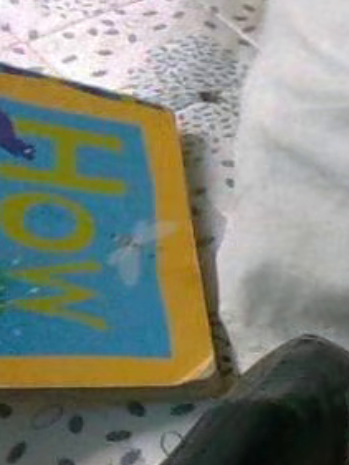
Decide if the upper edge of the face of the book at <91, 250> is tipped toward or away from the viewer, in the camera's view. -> away from the viewer
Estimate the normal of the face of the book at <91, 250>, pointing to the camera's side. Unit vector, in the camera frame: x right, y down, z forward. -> (0.16, -0.62, -0.77)
